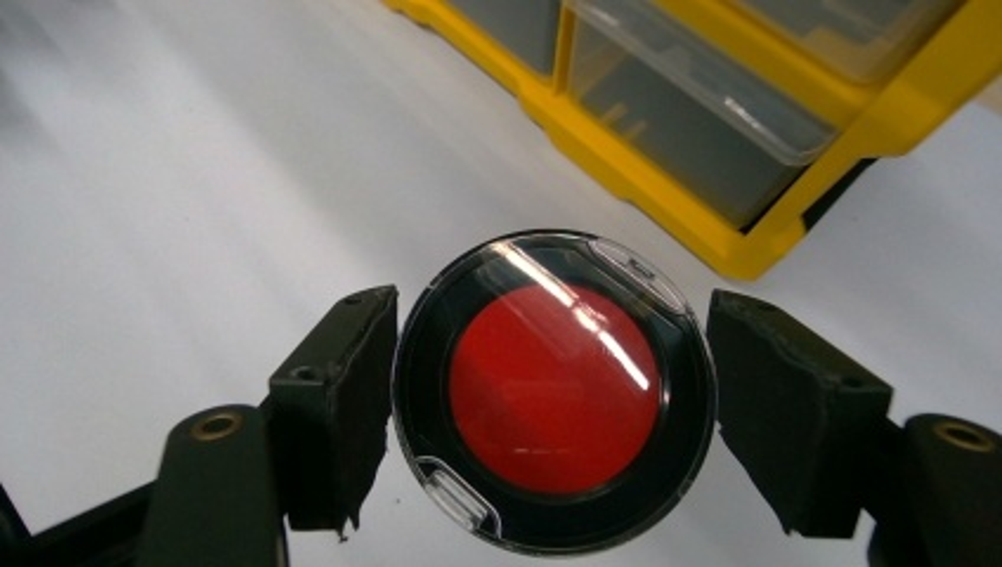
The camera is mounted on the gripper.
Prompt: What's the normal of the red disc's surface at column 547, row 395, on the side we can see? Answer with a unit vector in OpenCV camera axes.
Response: [-0.03, -0.30, -0.95]

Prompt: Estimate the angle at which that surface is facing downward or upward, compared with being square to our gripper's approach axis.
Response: 35 degrees up

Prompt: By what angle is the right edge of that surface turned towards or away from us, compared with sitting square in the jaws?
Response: 2 degrees towards

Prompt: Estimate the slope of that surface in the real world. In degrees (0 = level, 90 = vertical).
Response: 3 degrees

